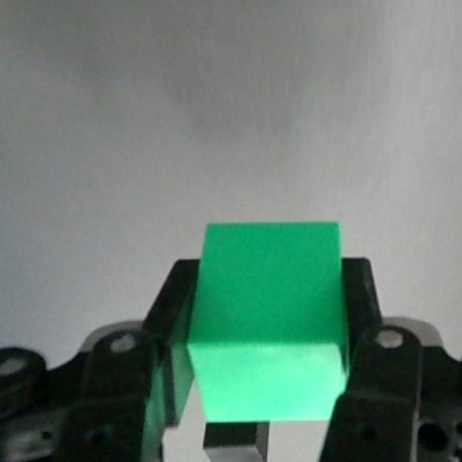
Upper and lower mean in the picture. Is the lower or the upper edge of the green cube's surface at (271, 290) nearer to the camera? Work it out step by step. Normal (right, down, forward): x=-0.13, y=-0.65, z=-0.75
Result: lower
